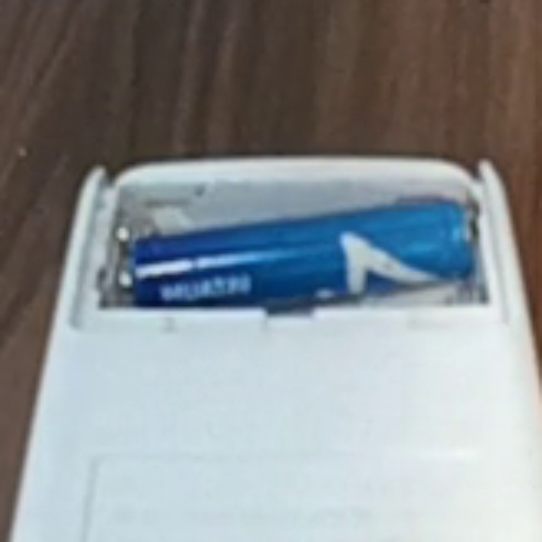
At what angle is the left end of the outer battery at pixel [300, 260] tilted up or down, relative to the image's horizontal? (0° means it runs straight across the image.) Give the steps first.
Ends: left [127, 277]; right [473, 241]
Result: 6° down
